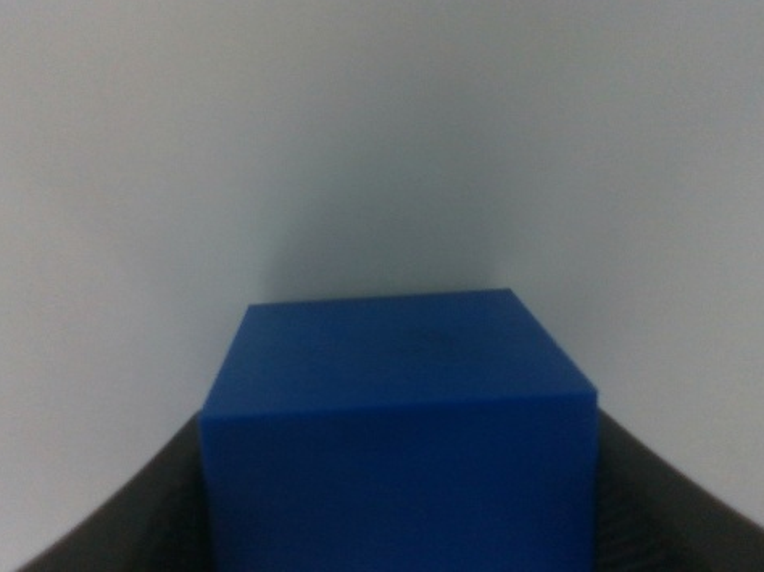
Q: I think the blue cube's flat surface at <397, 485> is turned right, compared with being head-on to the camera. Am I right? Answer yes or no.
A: Yes.
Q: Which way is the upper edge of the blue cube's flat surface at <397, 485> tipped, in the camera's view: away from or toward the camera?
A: Toward.
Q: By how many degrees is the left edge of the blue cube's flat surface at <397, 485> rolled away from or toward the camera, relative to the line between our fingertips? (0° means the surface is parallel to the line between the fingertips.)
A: Toward by 7 degrees.
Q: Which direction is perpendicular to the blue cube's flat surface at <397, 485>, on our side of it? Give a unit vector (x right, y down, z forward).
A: (0.12, 0.15, -0.98)
